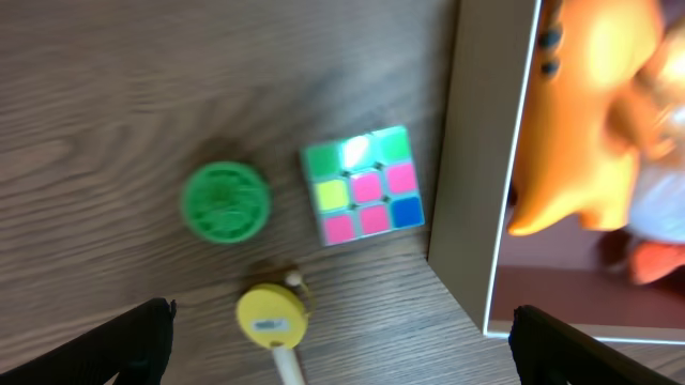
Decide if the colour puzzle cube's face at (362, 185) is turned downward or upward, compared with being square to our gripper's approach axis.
up
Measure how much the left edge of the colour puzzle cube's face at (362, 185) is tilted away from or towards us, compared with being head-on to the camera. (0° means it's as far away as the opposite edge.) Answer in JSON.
{"direction": "towards", "degrees": 7}
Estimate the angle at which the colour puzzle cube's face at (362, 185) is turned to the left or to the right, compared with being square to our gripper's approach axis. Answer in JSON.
{"direction": "right", "degrees": 4}
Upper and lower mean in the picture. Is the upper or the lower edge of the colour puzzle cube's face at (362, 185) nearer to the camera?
upper
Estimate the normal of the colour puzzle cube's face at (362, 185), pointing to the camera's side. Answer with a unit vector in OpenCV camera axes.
[0.06, 0.18, -0.98]
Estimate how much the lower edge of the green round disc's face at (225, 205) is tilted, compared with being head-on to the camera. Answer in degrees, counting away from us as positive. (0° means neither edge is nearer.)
11
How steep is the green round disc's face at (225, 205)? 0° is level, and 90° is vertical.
1°
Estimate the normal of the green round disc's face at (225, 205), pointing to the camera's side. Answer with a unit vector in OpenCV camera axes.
[0.07, 0.16, -0.99]
